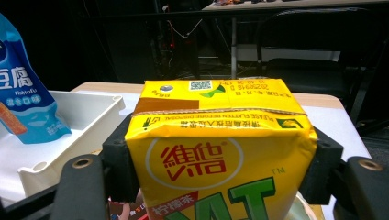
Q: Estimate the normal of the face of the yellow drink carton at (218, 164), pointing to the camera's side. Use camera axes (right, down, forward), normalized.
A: [0.00, 0.47, -0.88]
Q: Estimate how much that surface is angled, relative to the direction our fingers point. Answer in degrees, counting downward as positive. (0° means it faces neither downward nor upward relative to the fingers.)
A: 10
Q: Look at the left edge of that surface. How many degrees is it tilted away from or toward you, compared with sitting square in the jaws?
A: 1° away from me
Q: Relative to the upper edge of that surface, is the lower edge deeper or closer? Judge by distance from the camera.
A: Deeper
